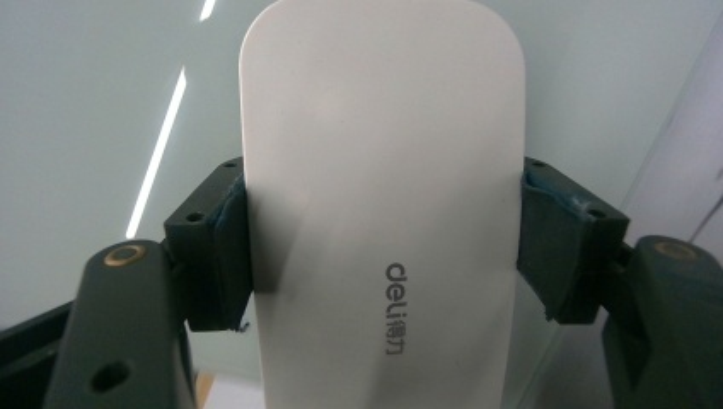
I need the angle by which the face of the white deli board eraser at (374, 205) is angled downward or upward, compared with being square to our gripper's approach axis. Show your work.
Normal (right, down, forward): [0.06, 0.12, -0.99]
Fingers: [0.00, -0.30, 0.95]
Result: 11 degrees up
